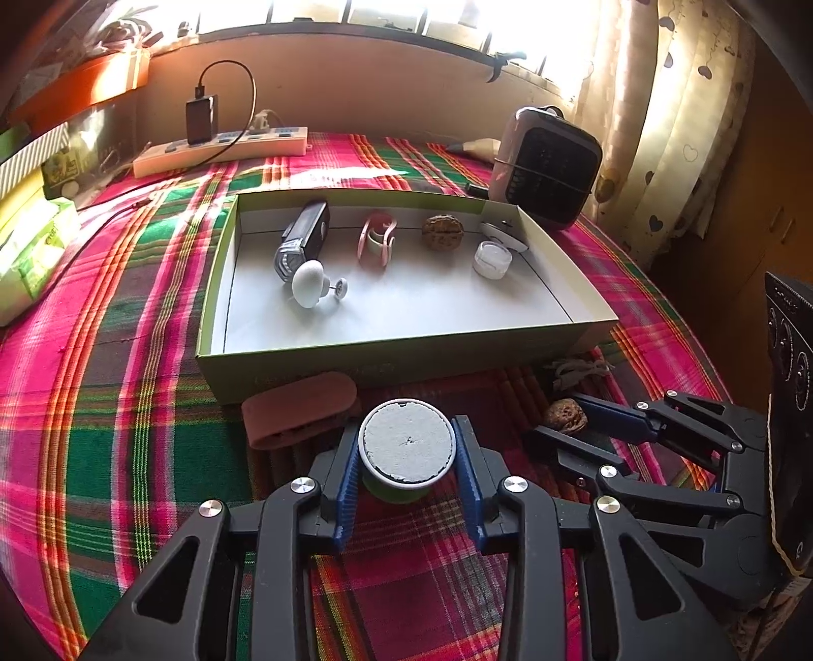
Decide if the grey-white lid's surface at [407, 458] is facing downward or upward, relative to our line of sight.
Up
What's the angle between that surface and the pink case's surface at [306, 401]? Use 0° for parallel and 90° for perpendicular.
10 deg
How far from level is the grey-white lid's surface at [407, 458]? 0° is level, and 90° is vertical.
3 deg
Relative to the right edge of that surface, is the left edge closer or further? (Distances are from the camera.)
Closer
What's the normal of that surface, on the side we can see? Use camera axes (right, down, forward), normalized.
(0.15, -0.65, -0.74)
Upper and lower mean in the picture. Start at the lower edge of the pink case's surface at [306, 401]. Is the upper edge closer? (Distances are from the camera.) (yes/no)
No
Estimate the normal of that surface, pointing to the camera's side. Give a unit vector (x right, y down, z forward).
(0.14, -0.51, -0.85)
